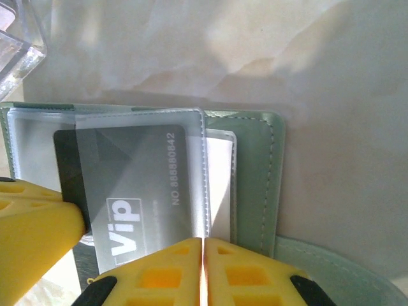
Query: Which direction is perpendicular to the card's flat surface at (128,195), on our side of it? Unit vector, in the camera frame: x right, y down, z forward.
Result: x=-0.22, y=0.19, z=-0.96
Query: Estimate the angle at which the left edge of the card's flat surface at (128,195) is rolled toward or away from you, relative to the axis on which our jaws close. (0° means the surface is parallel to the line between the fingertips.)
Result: 13° away from me
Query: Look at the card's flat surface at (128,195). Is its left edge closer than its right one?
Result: No
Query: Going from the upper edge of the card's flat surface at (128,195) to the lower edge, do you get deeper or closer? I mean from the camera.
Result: Deeper
